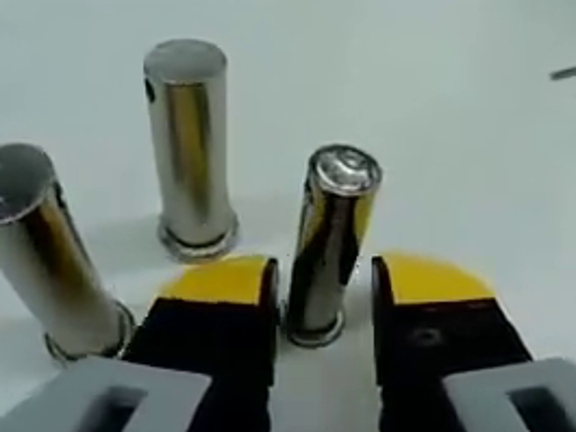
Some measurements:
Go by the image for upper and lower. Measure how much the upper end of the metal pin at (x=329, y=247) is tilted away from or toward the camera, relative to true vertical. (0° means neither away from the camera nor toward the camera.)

4 degrees away

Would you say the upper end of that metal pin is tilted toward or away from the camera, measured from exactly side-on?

toward

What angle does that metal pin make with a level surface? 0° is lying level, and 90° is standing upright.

86 degrees

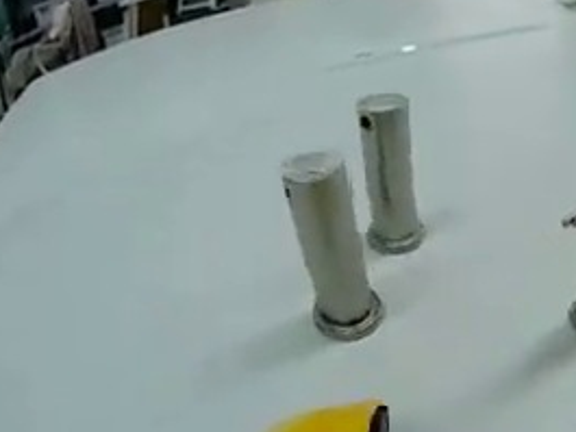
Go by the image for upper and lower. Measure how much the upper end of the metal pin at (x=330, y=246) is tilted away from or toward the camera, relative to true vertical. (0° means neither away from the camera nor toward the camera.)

0 degrees

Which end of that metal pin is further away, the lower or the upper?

lower

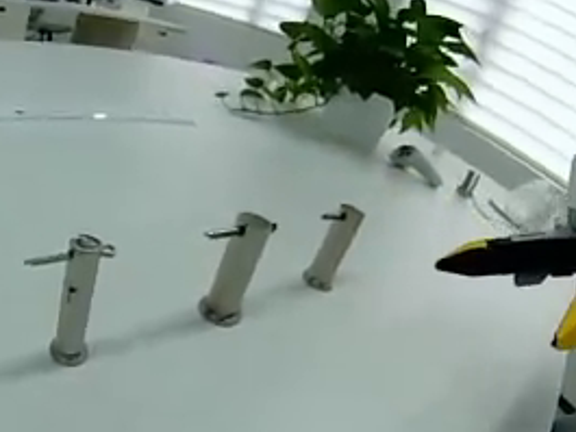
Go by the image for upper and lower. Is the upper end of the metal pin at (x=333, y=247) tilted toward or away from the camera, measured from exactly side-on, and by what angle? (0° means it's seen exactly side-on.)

15 degrees toward

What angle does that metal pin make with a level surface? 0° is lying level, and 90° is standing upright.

83 degrees

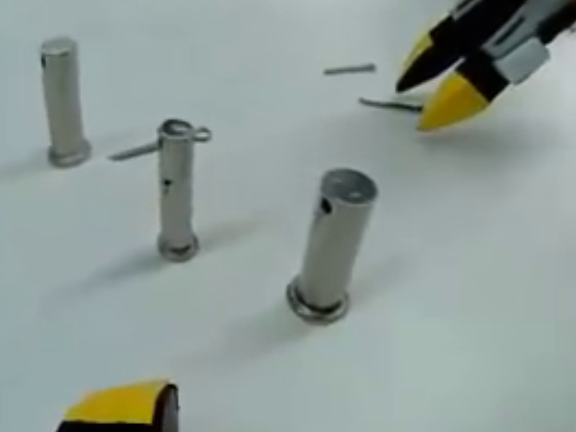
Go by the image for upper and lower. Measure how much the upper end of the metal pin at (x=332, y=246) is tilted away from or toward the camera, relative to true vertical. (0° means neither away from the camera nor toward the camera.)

0 degrees

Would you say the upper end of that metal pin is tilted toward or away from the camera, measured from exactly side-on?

toward

